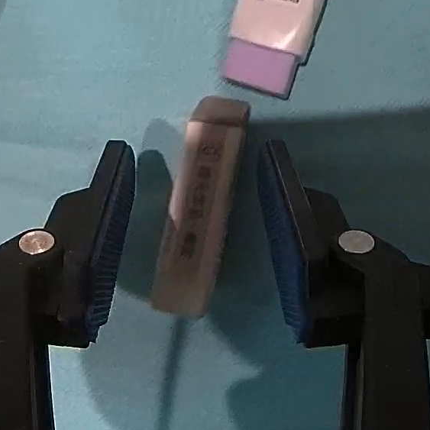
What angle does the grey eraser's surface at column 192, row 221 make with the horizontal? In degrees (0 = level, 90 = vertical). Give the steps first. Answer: Normal (right, down, forward): x=-0.12, y=-0.04, z=-0.99
Up: x=-0.18, y=0.00, z=-0.98
Result: 5 degrees
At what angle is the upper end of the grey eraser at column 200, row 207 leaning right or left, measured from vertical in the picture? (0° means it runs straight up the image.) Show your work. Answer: Ends: upper column 218, row 96; lower column 180, row 316
Result: 10 degrees right
